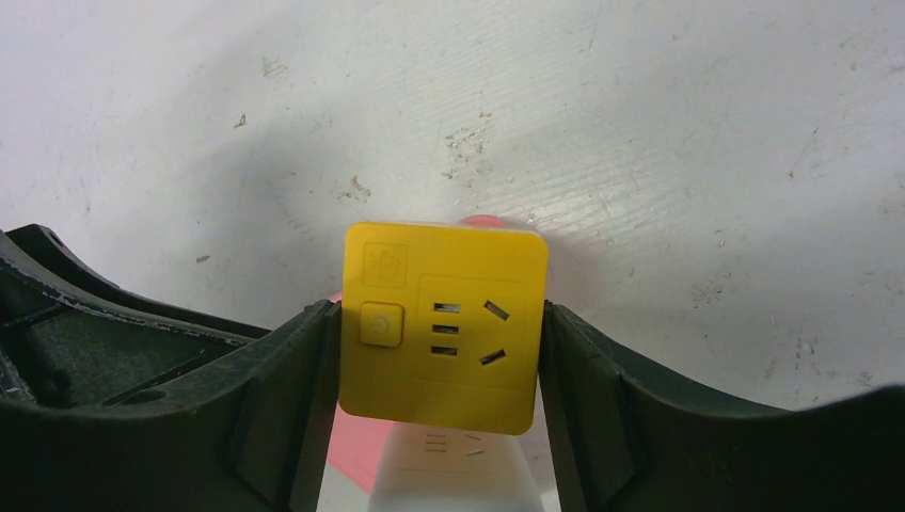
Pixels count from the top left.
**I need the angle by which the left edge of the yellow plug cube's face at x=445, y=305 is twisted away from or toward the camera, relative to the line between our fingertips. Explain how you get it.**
Normal (right, down, forward): x=-0.12, y=0.06, z=-0.99
Line between the fingertips: x=1.00, y=0.00, z=0.01
Result: 8° away

